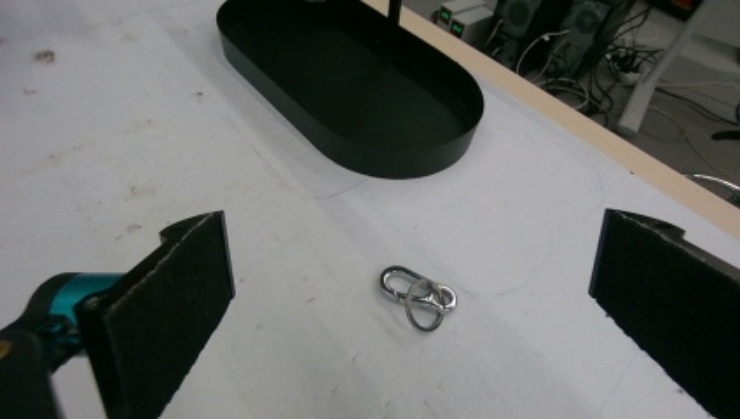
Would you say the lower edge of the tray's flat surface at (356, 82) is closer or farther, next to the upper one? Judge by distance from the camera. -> Closer
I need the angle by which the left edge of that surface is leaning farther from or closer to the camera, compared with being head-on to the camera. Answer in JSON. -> {"direction": "closer", "degrees": 6}
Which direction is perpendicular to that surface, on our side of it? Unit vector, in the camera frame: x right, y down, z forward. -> [0.08, -0.60, -0.80]
